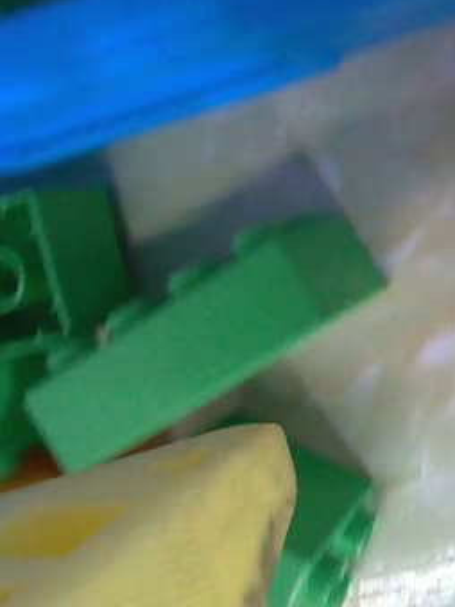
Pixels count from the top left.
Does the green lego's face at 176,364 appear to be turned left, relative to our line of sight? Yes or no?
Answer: Yes
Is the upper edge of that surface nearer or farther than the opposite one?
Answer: Nearer
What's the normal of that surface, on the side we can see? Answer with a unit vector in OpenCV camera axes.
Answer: (-0.53, 0.24, -0.81)
